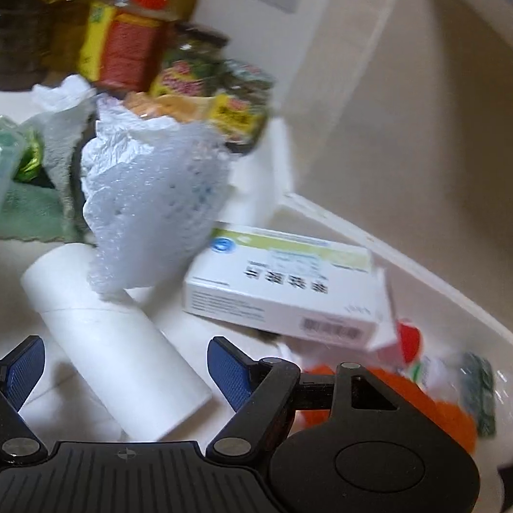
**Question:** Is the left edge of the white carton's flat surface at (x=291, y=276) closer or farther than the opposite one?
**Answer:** Closer.

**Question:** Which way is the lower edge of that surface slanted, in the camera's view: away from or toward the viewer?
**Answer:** Toward.

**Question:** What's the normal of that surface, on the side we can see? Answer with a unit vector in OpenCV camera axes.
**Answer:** x=0.13, y=-0.74, z=-0.66

